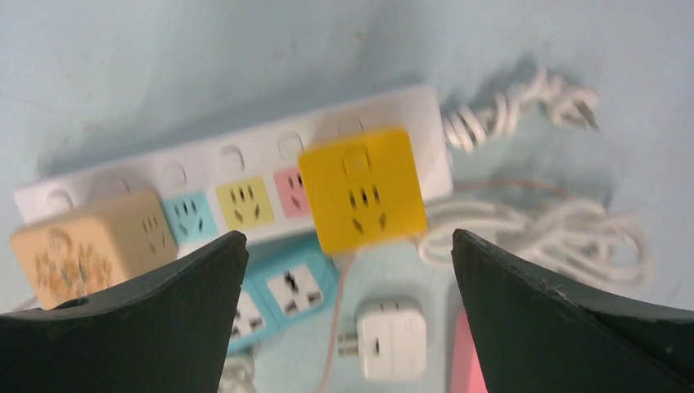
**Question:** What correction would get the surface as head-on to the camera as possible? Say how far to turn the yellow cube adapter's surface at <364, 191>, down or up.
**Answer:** Turn it 11° up

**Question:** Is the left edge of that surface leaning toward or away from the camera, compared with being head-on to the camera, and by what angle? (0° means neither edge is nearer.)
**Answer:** 2° toward

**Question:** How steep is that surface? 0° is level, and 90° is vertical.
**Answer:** 1°

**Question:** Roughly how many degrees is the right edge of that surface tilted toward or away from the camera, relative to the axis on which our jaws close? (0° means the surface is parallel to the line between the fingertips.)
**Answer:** 0°

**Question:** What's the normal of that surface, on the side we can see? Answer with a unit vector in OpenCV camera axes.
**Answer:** x=-0.01, y=0.20, z=-0.98

